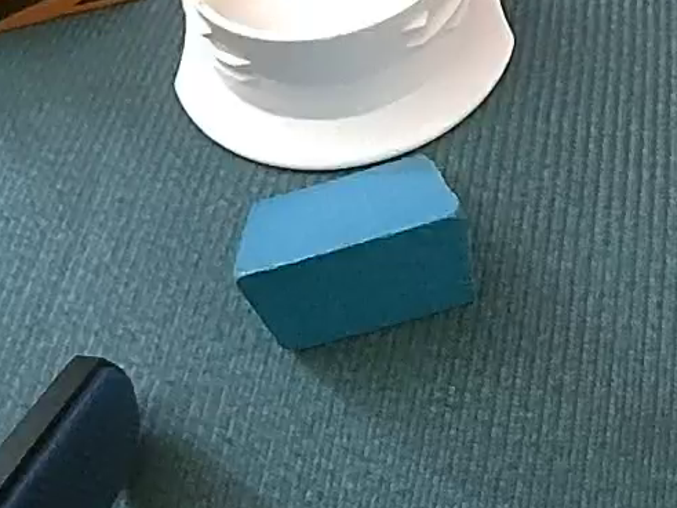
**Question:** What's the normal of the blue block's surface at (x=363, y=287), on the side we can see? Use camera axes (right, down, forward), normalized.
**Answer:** x=0.11, y=0.78, z=-0.62

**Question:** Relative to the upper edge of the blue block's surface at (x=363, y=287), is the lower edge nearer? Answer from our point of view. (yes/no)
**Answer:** no

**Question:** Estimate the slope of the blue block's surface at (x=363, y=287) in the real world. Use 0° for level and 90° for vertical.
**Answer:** 81 deg

